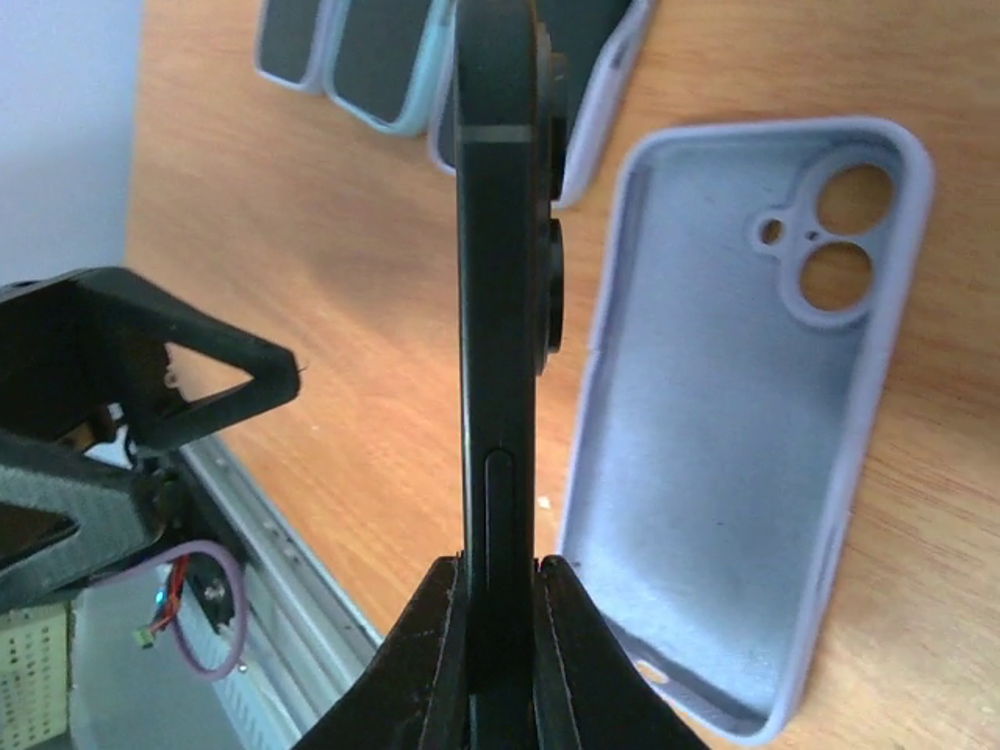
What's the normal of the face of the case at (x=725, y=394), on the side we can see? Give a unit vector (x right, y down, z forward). [-0.71, 0.03, -0.71]
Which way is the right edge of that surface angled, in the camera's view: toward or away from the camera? Toward the camera.
